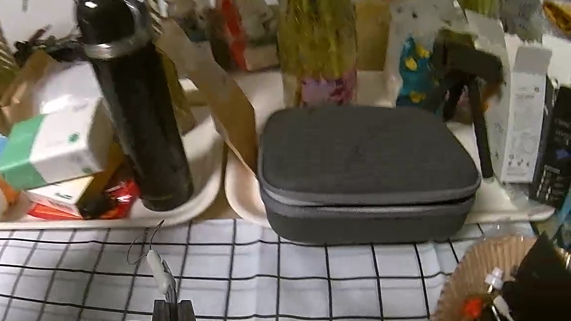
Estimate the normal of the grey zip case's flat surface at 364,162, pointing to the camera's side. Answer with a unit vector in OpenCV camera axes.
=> (-0.08, -0.80, -0.59)
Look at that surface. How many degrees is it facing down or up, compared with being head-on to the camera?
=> 53 deg up
